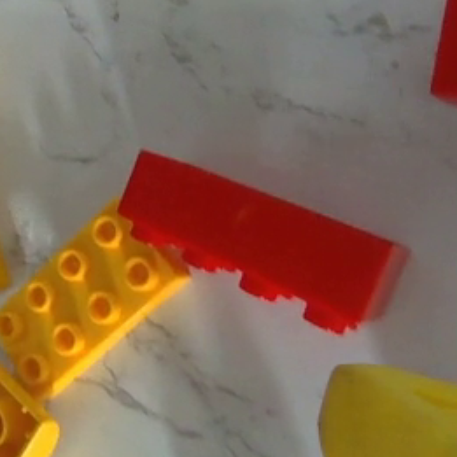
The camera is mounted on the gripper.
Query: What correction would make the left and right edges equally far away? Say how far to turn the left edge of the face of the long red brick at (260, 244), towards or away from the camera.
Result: turn it 15 degrees towards the camera
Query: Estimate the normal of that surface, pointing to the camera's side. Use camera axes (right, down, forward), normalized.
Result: [-0.30, -0.07, -0.95]
